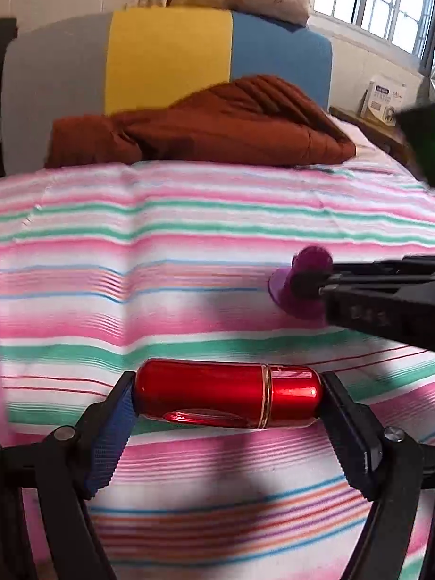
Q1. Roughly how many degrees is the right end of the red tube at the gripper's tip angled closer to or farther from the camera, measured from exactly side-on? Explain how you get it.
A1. Ends: right [321, 399]; left [134, 386]
Axis, left to right (right, down, forward): x=1.00, y=0.07, z=-0.06
Result: 0°.

